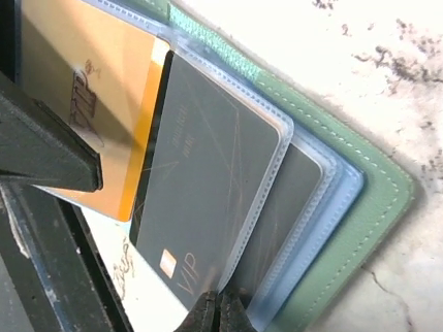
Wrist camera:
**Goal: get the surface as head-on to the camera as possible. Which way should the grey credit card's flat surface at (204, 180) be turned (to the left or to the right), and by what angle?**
turn it right by 49 degrees

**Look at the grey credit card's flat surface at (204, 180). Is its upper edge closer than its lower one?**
yep

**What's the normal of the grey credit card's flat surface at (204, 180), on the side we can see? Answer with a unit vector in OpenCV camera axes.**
x=-0.72, y=0.12, z=-0.68

